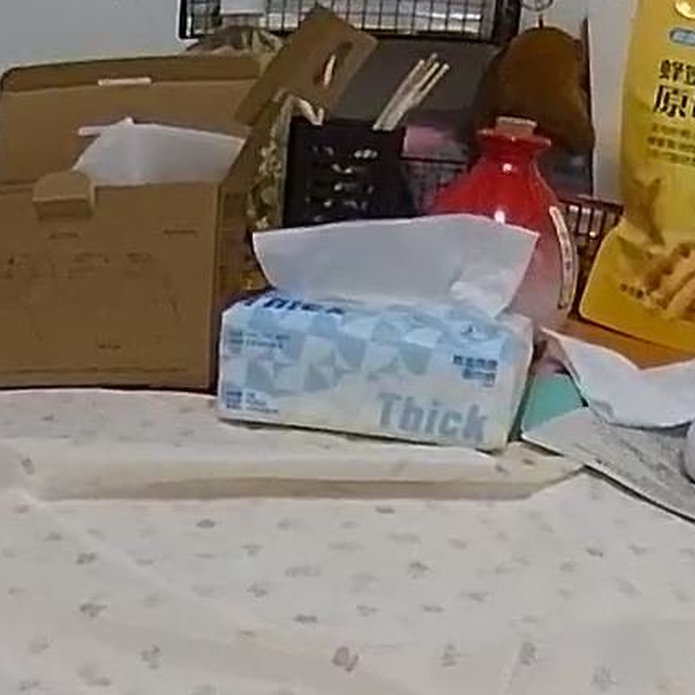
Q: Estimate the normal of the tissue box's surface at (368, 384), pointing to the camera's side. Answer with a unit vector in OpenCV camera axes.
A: x=-0.24, y=0.14, z=-0.96
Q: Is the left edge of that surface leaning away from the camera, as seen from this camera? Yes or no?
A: Yes
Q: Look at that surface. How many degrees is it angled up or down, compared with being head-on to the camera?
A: 10 degrees down
